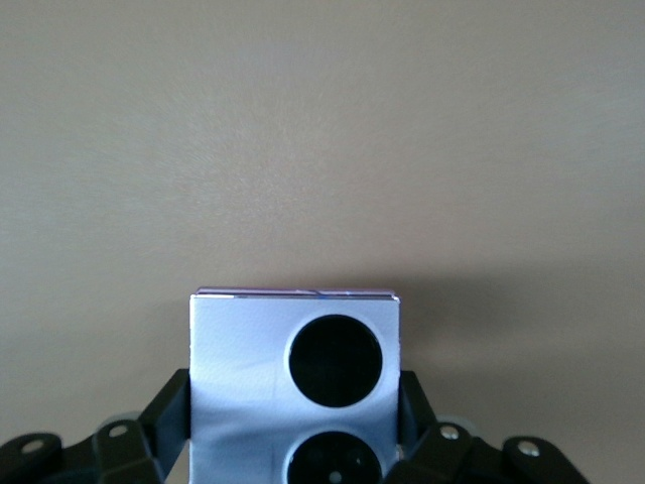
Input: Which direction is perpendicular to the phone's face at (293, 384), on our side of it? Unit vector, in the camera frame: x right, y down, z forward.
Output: [-0.03, 0.00, -1.00]
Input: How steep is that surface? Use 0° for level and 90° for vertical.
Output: 1 deg
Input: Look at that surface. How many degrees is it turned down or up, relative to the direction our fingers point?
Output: 6 deg up
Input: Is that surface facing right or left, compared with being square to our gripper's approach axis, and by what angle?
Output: 2 deg left
